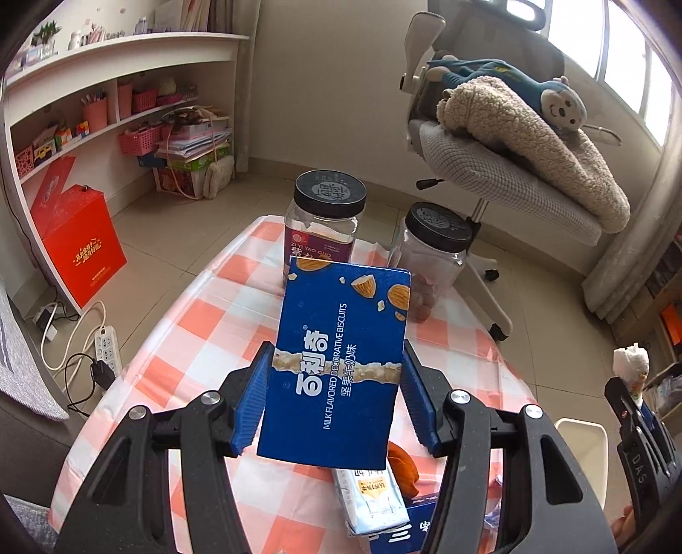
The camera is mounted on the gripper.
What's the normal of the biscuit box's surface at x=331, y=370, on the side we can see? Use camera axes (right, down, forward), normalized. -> (0.05, -0.32, -0.95)
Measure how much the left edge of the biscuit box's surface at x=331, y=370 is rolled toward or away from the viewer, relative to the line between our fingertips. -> 1 deg toward
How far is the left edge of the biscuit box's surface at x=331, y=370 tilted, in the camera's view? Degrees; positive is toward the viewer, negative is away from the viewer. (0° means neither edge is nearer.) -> 1
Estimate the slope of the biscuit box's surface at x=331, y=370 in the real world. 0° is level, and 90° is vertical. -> 27 deg
